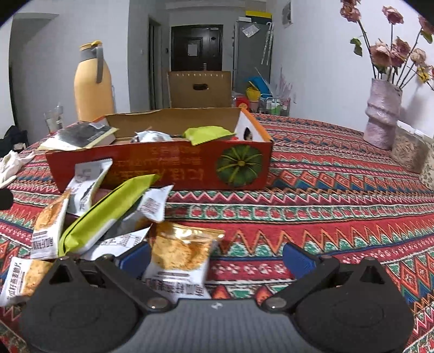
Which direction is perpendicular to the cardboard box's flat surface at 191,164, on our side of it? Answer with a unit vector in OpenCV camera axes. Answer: x=0.05, y=0.53, z=-0.84
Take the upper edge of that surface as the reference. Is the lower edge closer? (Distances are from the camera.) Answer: No.
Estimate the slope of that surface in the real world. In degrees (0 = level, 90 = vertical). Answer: 87 deg.
